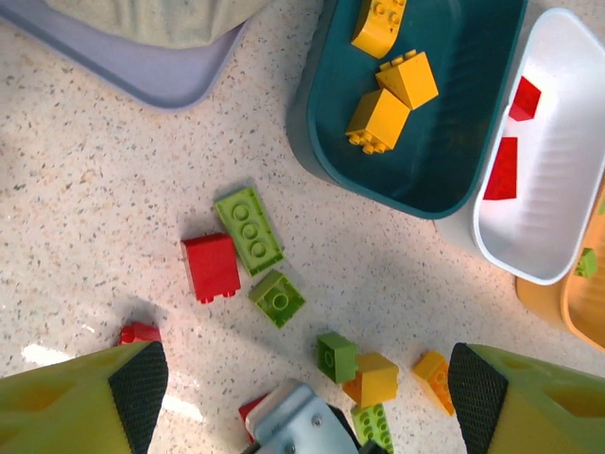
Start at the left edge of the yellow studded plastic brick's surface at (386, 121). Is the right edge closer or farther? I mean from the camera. Farther.
